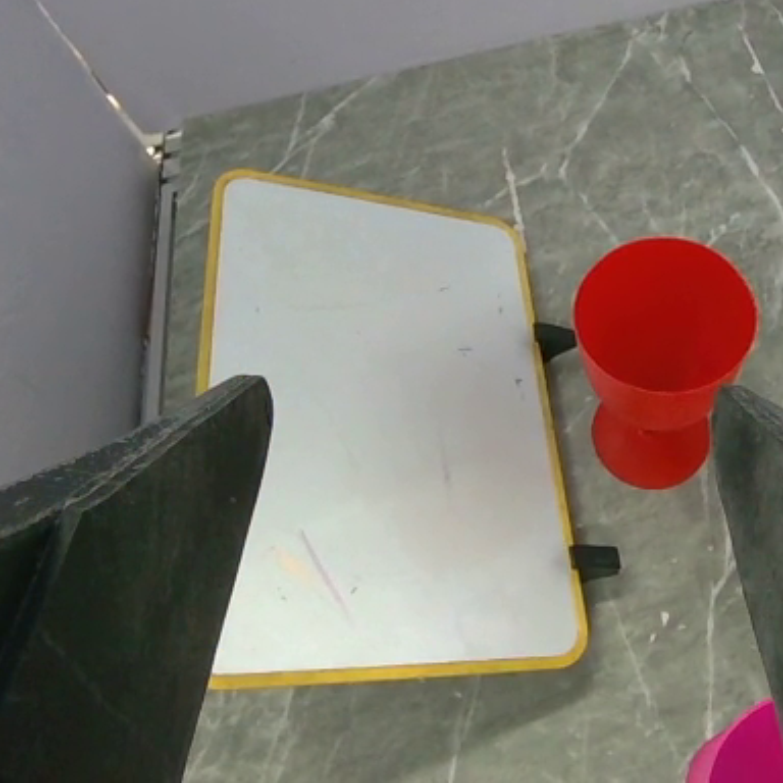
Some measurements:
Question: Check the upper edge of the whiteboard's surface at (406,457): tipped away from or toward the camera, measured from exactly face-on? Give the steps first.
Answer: Normal (right, down, forward): (0.32, -0.44, -0.84)
Result: Away

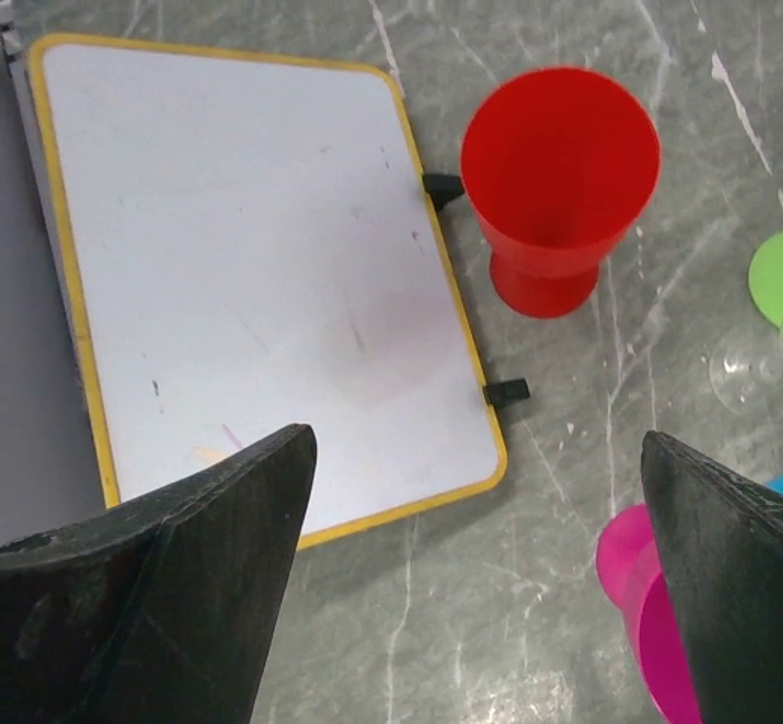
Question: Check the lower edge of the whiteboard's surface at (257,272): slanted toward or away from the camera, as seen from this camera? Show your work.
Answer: Normal (right, down, forward): (0.33, -0.29, -0.90)
Result: Toward

